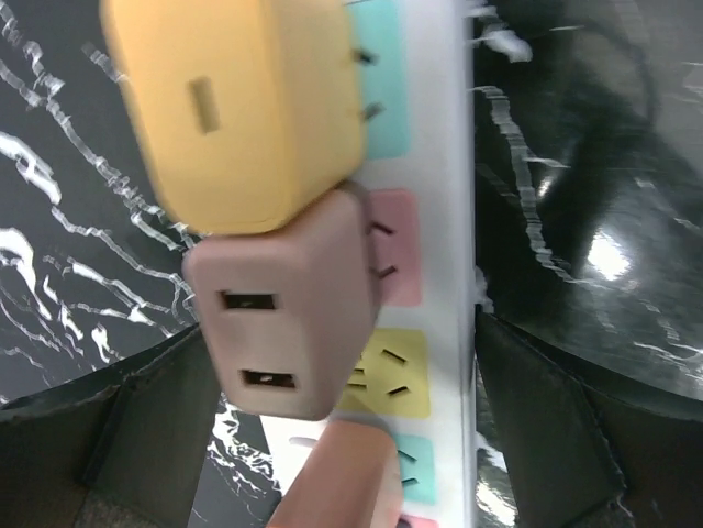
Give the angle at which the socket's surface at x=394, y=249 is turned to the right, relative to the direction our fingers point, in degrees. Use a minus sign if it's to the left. -10
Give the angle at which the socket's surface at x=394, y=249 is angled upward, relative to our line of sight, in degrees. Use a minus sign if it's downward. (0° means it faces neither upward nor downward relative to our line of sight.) -23
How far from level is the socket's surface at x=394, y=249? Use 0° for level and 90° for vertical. 7°
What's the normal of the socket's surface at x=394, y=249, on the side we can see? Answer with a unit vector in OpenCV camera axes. x=-0.17, y=0.42, z=-0.89
